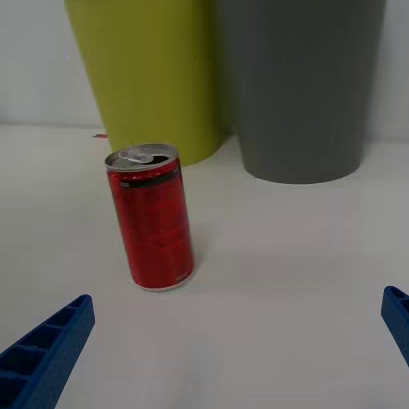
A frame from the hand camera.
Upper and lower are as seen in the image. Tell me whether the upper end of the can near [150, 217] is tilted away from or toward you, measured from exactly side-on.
toward
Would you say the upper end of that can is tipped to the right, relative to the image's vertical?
nope
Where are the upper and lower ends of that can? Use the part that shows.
[136, 145] and [166, 289]
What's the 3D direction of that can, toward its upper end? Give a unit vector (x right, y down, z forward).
(-0.13, -0.90, -0.42)
